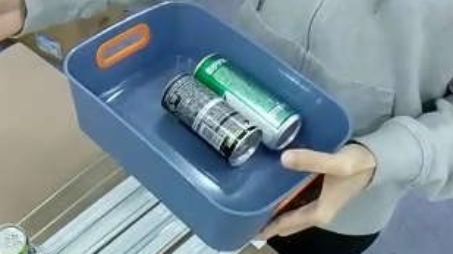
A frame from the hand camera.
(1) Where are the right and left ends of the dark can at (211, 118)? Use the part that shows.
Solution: (252, 154) and (169, 83)
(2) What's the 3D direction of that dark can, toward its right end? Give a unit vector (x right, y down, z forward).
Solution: [0.68, 0.60, -0.42]
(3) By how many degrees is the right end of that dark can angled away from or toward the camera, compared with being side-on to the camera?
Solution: Toward the camera by 27°
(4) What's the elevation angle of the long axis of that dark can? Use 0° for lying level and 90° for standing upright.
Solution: 1°
